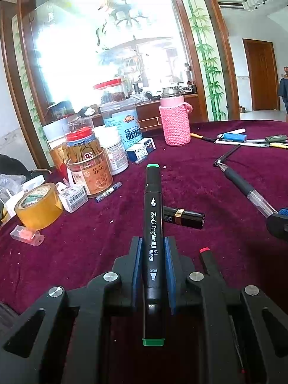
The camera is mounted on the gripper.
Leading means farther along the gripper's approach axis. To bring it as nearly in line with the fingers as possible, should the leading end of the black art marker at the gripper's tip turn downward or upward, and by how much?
Turn it down by 37 deg
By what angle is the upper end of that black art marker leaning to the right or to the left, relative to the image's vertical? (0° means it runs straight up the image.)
Left by 1 deg
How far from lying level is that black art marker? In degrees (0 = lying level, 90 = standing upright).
19 deg
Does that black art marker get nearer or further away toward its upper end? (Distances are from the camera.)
Further away
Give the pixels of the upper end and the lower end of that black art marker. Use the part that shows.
column 152, row 164 and column 154, row 346
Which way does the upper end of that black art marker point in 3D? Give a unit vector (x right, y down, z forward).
(0.02, -0.79, 0.62)
